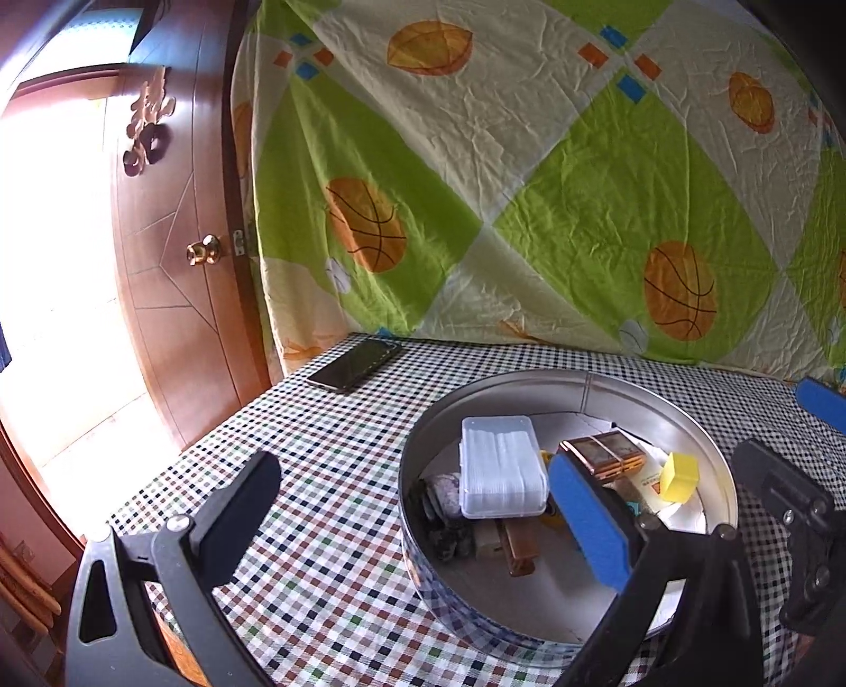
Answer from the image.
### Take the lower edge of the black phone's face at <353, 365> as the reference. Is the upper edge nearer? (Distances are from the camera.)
no

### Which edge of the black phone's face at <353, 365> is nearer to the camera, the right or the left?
right

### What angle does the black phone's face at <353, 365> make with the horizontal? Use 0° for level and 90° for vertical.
2°

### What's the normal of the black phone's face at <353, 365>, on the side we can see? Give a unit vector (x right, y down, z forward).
[-0.07, -0.91, -0.40]

